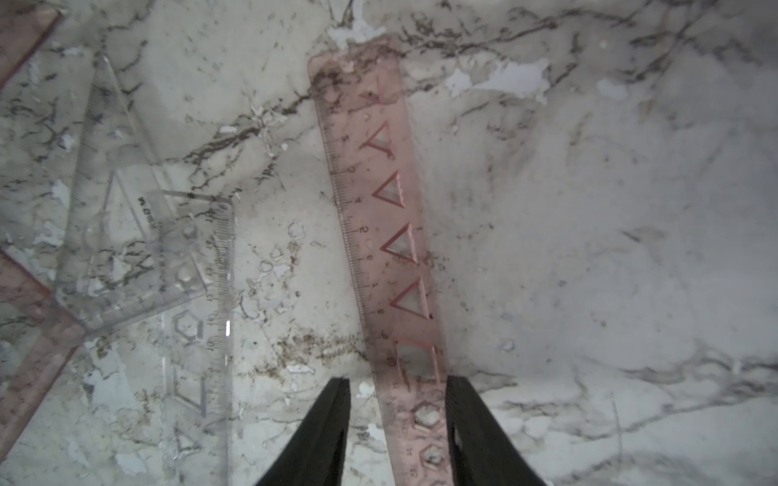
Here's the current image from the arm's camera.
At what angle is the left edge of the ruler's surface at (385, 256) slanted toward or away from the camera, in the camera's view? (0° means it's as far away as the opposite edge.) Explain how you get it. Normal (right, down, forward): x=-0.07, y=0.19, z=-0.98
Result: away by 5 deg
